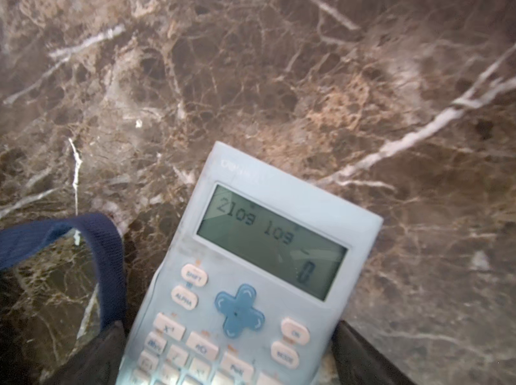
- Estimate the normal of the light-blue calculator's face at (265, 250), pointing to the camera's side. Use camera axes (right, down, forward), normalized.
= [0.03, -0.05, -1.00]
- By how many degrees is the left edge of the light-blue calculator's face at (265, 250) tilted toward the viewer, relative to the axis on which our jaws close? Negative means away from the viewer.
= -7
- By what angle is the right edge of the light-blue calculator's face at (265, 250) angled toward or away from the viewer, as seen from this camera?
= 4° away from the viewer.
